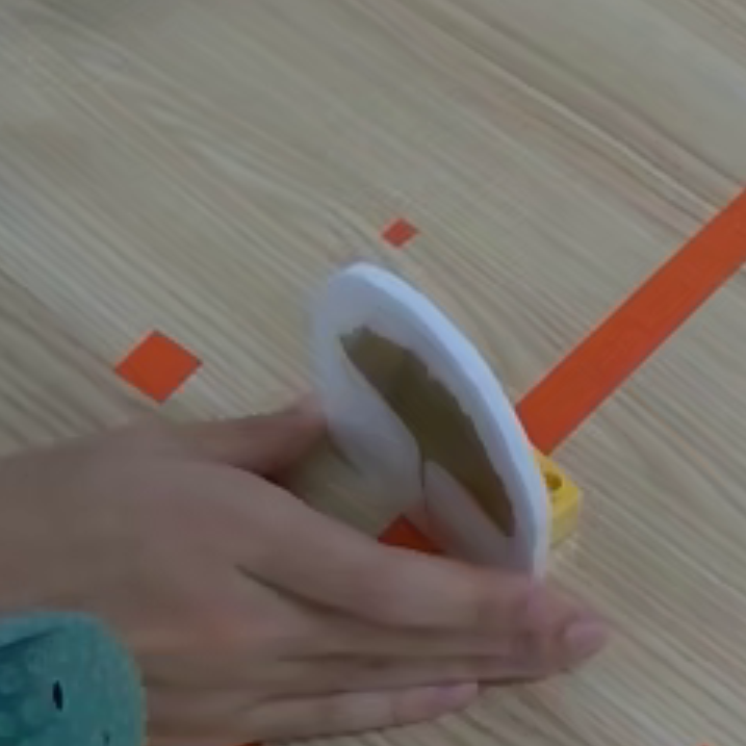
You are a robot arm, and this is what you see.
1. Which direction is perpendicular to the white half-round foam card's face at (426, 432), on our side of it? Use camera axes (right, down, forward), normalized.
[-0.78, 0.50, -0.38]
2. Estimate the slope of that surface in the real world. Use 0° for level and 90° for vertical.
84 degrees
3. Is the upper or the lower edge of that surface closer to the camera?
the upper edge
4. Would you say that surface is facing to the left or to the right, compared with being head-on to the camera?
left
